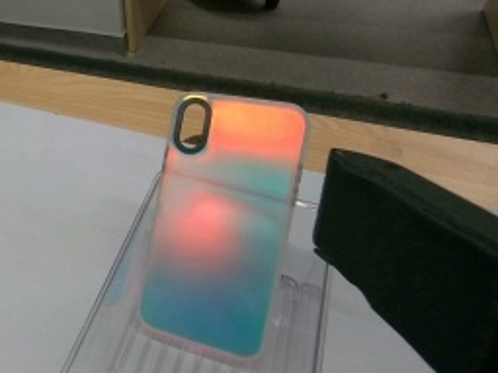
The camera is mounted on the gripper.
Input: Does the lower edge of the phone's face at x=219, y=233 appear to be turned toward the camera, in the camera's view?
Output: No
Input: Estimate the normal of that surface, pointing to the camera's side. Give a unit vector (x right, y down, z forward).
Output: [0.01, 0.11, -0.99]
